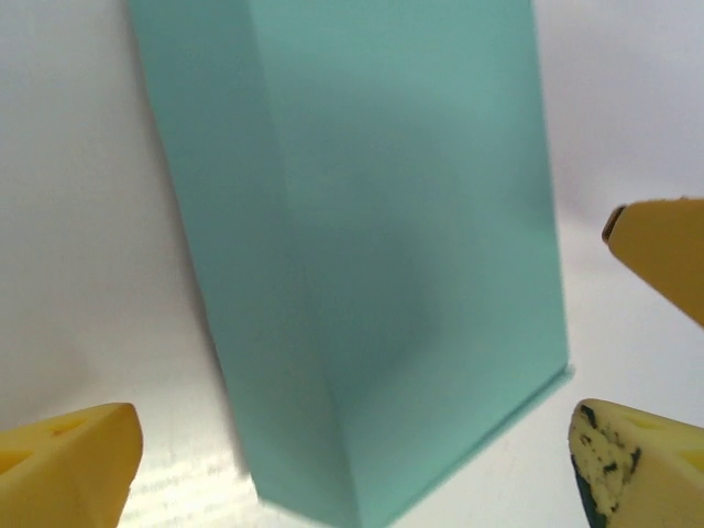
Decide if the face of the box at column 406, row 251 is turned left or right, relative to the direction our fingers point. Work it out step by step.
Normal (right, down, forward): [0.60, 0.05, -0.80]
Fingers: [0.01, -0.44, 0.90]
Result: right

